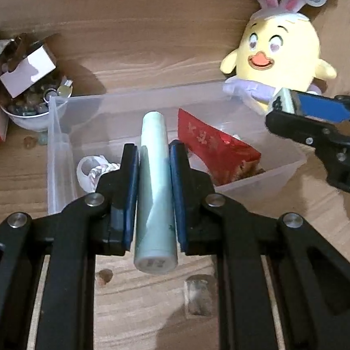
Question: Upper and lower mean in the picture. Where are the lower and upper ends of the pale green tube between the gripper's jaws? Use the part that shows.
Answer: (155, 273) and (154, 111)

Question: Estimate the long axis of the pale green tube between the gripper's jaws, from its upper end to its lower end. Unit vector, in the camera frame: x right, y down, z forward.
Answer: (0.07, 0.75, -0.65)

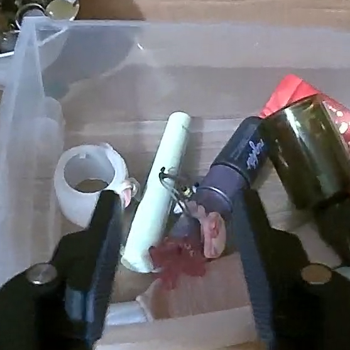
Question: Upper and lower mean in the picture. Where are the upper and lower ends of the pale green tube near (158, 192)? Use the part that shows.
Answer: (184, 112) and (132, 271)

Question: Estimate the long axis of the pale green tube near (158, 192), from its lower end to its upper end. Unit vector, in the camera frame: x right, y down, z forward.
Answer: (0.22, -0.73, 0.65)

